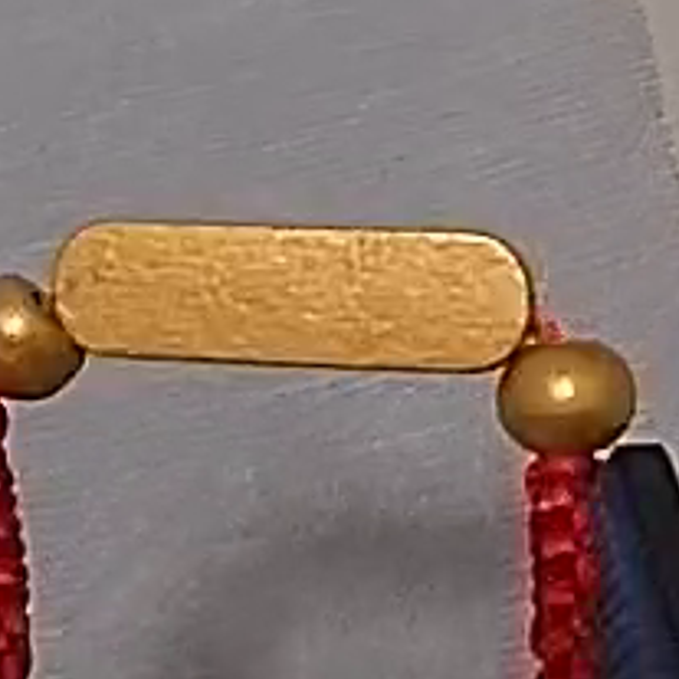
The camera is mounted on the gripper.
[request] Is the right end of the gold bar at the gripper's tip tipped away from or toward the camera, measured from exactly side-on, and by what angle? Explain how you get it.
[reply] Ends: right column 536, row 307; left column 44, row 290
Axis, left to right (right, down, forward): [0.99, 0.04, -0.11]
Result: 8 deg toward the camera
